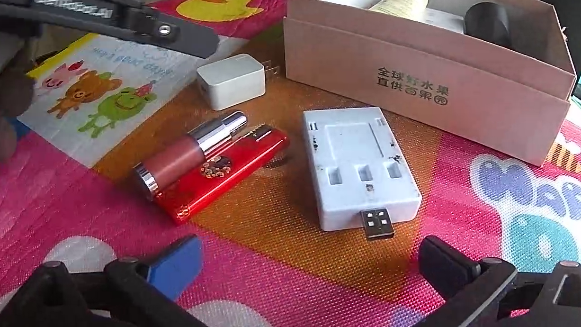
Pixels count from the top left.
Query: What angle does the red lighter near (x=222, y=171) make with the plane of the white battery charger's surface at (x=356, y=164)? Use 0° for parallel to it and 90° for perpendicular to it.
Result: 1 degree
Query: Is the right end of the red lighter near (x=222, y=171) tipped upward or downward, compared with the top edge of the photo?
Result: up
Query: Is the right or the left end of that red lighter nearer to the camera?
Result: left
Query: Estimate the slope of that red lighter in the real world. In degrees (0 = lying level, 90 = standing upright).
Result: 1 degree
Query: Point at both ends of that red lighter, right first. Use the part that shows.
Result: (x=283, y=130) and (x=163, y=213)
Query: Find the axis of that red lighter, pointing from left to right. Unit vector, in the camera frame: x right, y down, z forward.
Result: x=0.67, y=-0.52, z=0.53
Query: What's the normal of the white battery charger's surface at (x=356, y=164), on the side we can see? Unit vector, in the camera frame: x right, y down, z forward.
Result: x=-0.03, y=-0.72, z=-0.69
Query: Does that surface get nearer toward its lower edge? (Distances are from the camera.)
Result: yep
